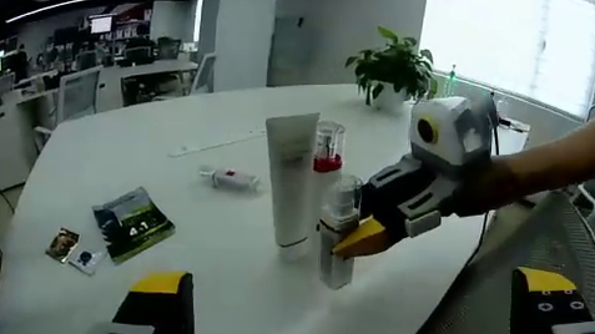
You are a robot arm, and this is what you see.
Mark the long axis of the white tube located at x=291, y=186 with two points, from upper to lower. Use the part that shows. x=292, y=113 and x=293, y=259
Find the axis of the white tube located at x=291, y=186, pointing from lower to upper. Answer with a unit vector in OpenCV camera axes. x=0.02, y=-0.91, z=-0.42
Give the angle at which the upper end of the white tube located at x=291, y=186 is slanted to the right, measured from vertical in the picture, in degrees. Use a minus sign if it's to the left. 0
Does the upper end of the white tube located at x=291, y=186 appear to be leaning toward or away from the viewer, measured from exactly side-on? Toward
